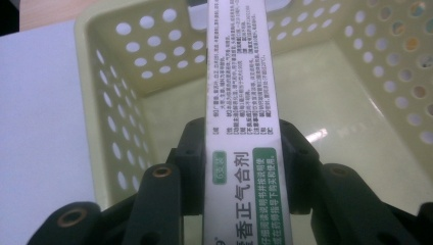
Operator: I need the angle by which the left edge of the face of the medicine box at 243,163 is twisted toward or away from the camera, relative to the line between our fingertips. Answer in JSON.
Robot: {"direction": "away", "degrees": 3}
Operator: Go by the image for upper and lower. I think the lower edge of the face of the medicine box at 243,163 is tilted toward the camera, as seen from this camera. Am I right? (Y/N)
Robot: Y
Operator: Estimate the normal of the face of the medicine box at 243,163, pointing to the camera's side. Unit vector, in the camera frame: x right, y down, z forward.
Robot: (-0.06, -0.39, -0.92)
